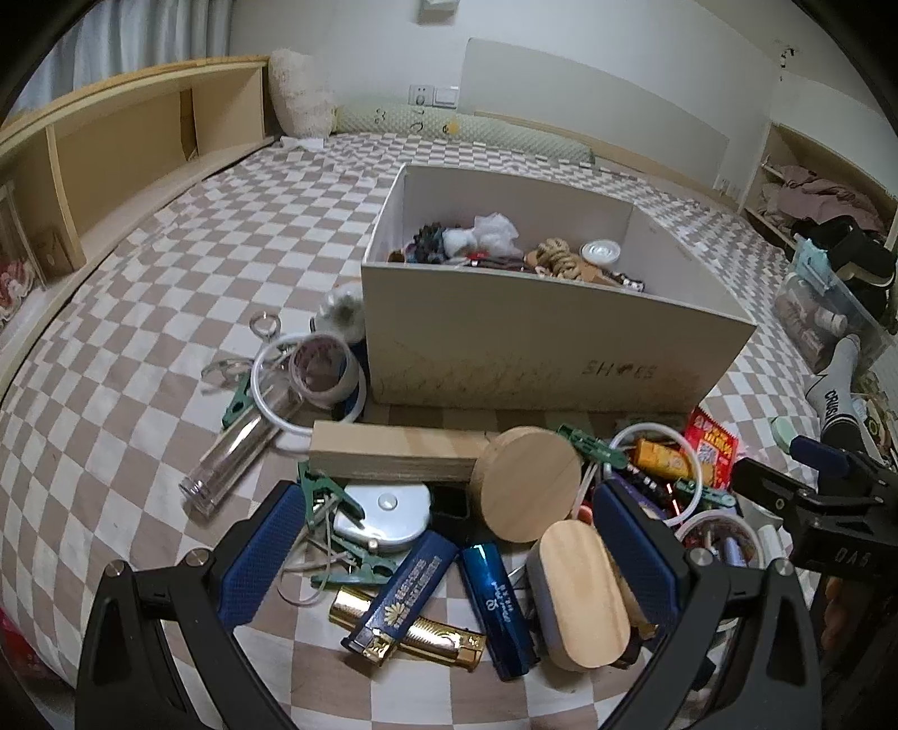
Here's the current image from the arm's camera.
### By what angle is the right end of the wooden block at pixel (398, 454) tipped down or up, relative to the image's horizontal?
Down by 3 deg

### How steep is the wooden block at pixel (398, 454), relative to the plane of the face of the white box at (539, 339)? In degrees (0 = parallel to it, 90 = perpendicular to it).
4 deg

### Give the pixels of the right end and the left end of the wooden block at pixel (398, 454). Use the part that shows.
(487, 457) and (309, 447)

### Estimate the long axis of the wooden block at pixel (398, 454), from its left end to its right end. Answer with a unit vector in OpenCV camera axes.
x=0.97, y=0.09, z=0.24

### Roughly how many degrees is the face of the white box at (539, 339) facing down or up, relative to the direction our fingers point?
Down by 33 deg

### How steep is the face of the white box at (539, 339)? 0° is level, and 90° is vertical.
88 deg

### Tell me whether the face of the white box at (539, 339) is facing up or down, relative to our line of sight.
Down

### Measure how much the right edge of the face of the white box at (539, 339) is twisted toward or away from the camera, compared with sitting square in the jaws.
Away by 1 deg

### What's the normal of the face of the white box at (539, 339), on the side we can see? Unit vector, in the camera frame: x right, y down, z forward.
x=0.03, y=0.71, z=-0.70

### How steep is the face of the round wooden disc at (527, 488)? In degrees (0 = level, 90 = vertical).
39 deg

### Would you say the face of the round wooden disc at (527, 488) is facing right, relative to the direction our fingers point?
Yes

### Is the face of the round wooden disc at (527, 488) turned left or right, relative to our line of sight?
Right

